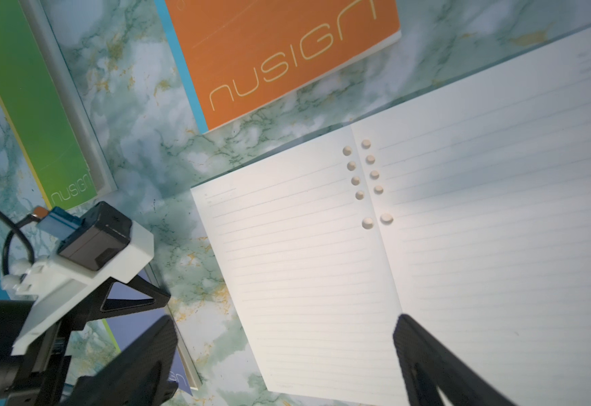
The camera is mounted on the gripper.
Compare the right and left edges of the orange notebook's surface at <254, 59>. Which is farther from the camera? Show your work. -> Normal (right, down, forward): [-0.29, 0.27, -0.92]
Result: The left edge
